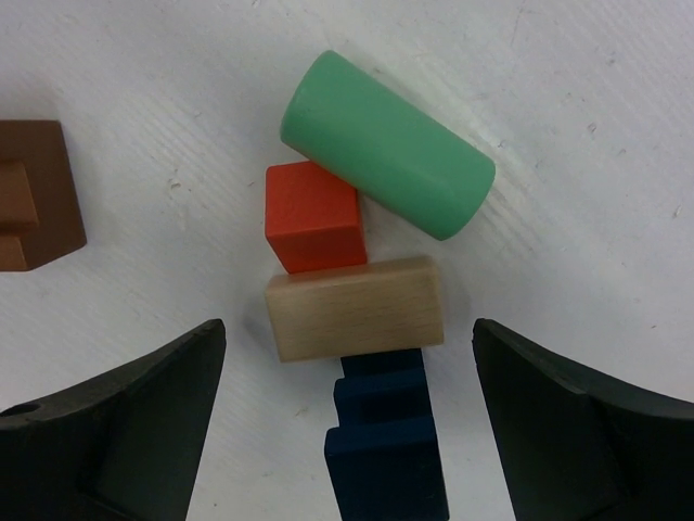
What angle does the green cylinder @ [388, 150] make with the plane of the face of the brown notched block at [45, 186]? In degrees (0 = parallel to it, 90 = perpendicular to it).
54°

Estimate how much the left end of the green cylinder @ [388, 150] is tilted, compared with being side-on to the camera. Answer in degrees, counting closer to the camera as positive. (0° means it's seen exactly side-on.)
4

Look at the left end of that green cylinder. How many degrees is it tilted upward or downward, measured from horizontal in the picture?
up by 37°

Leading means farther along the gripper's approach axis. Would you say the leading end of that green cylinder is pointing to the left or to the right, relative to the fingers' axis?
left

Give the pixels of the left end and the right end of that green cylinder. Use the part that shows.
[300, 83] and [473, 214]

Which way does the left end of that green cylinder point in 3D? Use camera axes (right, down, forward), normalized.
(-0.81, -0.57, -0.13)

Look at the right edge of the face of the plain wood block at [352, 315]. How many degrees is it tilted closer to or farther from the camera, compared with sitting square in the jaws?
closer by 3°

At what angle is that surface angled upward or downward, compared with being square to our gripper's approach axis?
up by 33°

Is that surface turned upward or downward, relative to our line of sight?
down

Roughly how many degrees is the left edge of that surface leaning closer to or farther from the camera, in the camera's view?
farther by 3°

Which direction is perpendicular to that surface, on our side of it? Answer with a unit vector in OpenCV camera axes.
(-0.07, 0.28, -0.96)

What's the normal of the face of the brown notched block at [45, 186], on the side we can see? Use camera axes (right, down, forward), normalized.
(0.99, 0.02, -0.10)

